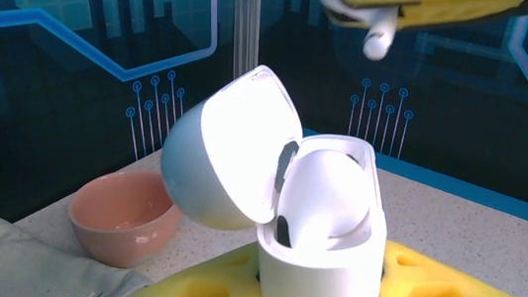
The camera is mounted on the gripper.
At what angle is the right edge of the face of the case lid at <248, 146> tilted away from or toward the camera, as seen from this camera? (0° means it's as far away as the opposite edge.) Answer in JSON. {"direction": "away", "degrees": 41}
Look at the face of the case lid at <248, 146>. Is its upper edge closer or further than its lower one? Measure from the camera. further
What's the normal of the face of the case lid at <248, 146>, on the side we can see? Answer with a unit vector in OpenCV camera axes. [0.65, -0.35, -0.68]
